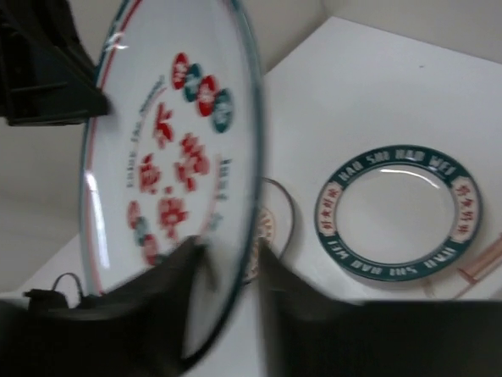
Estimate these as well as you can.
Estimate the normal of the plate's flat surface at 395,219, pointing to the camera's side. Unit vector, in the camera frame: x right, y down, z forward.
x=-0.48, y=-0.51, z=-0.72
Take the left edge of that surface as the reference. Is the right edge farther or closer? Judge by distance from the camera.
Closer.
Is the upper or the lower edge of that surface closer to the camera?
The lower edge.
